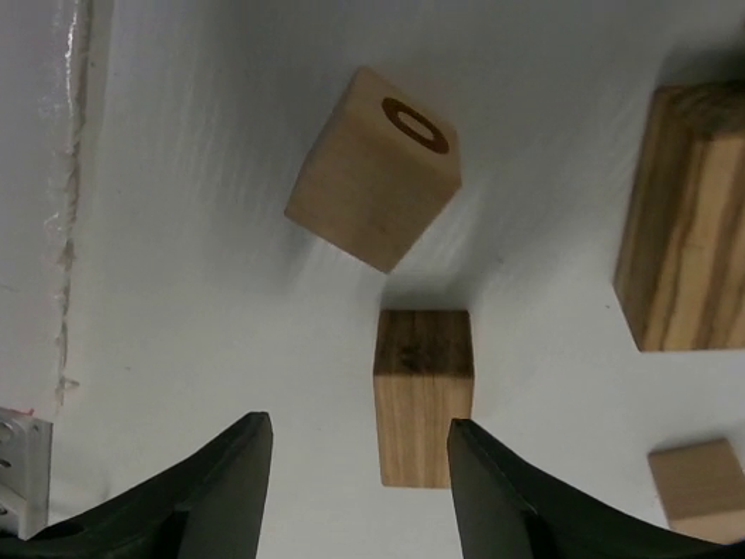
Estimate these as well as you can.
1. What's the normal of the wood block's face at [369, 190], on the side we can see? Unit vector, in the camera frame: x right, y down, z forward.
x=-0.08, y=0.58, z=-0.81
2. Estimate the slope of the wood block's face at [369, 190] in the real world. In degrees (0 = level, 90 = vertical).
1 deg.
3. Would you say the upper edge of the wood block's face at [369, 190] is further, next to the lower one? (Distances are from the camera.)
No.
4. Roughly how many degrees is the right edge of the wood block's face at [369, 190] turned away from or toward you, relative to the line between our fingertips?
5 deg toward me.
